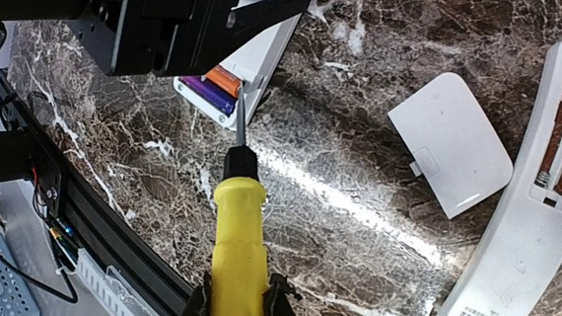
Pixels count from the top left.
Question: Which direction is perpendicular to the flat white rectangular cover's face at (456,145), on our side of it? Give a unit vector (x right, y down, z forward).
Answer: (-0.46, 0.13, -0.88)

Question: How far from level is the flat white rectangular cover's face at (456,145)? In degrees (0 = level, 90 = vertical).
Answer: 1 deg

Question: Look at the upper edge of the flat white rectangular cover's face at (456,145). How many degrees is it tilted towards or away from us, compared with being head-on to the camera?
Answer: towards by 6 deg

